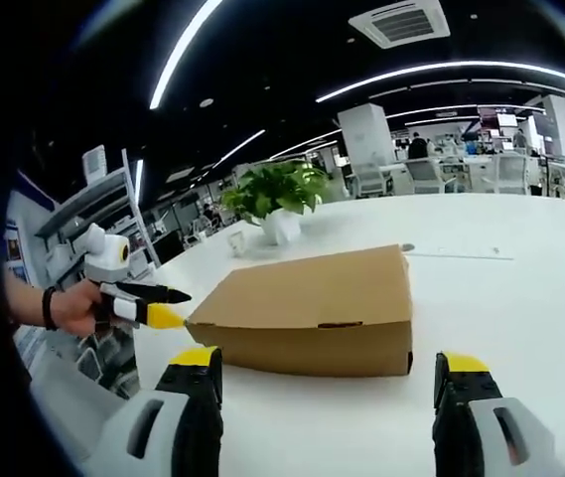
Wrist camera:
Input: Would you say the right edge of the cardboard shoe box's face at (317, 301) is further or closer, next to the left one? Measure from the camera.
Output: Closer
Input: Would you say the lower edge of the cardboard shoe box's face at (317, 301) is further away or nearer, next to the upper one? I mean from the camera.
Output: Nearer
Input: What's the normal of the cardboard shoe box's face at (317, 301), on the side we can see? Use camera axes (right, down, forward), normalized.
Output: [-0.33, -0.91, -0.25]
